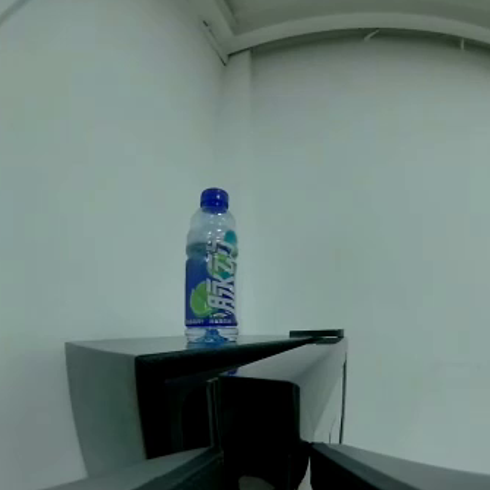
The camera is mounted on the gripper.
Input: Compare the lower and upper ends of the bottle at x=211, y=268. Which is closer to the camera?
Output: The lower end
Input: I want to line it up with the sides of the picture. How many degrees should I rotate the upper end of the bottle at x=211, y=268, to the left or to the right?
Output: Turn it to the left by 2 degrees
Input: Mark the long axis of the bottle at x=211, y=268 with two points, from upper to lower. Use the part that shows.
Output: x=215, y=189 and x=210, y=343
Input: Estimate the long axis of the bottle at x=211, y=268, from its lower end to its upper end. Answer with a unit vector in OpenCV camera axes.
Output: x=0.01, y=-0.91, z=0.40
